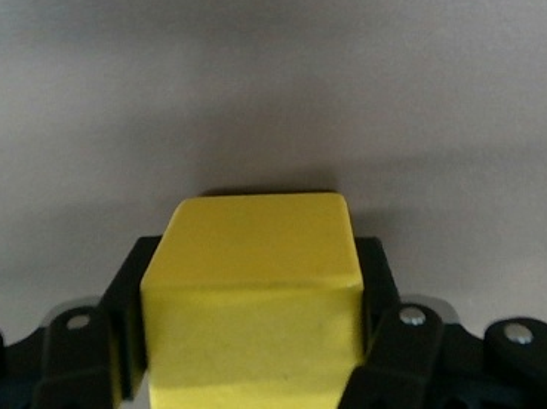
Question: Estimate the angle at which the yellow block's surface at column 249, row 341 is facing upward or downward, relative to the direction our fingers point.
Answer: 2 degrees down

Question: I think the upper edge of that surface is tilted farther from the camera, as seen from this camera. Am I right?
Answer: no

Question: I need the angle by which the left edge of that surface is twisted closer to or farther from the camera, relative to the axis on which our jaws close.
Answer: 1 degree farther

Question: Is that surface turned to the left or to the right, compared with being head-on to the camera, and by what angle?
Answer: 5 degrees left

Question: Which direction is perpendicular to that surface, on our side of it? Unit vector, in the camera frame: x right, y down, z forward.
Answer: [-0.04, 0.39, -0.92]

